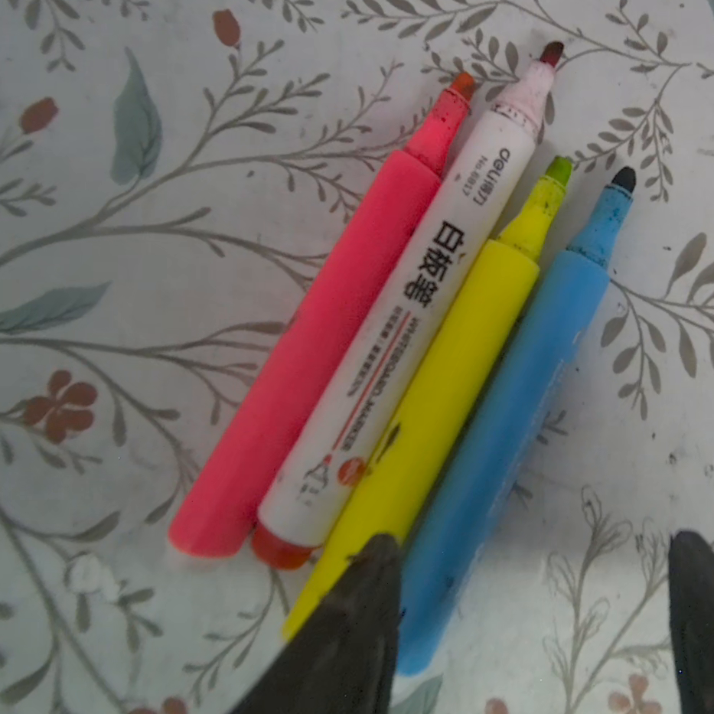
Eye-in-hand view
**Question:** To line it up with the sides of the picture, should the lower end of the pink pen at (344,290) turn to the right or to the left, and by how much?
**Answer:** turn it to the right by 30 deg

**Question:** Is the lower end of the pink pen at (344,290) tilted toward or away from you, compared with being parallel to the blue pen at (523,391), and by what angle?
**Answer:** toward me by 1 deg

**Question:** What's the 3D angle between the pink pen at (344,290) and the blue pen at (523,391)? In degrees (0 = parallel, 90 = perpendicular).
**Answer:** 1 deg

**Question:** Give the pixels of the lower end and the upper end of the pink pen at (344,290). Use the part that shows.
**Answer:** (189,554) and (470,76)

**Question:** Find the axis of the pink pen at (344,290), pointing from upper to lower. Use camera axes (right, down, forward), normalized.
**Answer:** (-0.48, 0.86, 0.14)

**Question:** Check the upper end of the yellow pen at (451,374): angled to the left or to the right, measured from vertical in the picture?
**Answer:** to the right

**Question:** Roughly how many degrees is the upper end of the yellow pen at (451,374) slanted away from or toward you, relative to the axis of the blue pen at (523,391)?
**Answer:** 0 deg

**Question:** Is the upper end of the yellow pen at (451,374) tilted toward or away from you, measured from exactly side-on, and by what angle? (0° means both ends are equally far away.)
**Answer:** toward me by 8 deg

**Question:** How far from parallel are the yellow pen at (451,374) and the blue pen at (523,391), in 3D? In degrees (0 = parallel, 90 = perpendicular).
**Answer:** 2 deg

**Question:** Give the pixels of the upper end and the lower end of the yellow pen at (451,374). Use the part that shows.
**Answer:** (569,161) and (299,646)

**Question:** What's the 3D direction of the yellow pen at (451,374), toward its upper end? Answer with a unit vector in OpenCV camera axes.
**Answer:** (0.49, -0.86, -0.16)

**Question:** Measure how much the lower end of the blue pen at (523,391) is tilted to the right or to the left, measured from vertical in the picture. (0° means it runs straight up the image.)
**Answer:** to the left by 27 deg

